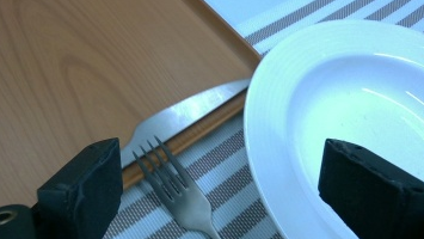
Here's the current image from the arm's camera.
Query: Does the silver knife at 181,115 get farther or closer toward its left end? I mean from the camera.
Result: Closer
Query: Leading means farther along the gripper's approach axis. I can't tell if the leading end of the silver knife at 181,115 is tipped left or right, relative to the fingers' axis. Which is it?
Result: Right
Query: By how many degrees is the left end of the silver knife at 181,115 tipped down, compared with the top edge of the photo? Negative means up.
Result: 27
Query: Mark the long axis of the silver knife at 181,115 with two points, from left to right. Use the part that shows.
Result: 112,150 and 250,79
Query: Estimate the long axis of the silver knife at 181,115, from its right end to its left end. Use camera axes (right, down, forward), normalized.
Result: (-0.82, 0.44, -0.37)
